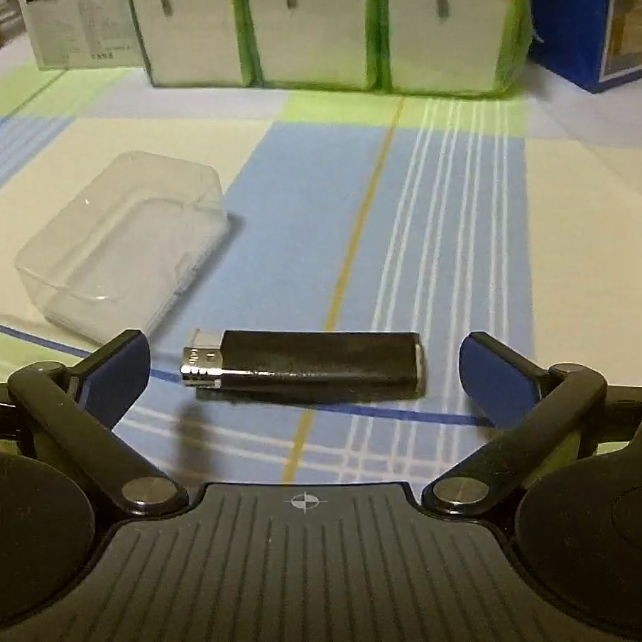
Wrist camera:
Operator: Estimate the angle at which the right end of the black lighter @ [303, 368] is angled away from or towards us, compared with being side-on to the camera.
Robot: towards by 7 degrees
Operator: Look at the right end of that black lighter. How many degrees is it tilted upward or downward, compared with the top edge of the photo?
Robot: down by 2 degrees
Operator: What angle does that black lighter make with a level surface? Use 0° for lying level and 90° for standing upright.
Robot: 1 degree
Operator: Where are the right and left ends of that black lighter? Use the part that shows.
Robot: [426, 369] and [180, 361]
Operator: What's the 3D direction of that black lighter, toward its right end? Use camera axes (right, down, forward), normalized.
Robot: (1.00, 0.02, -0.08)
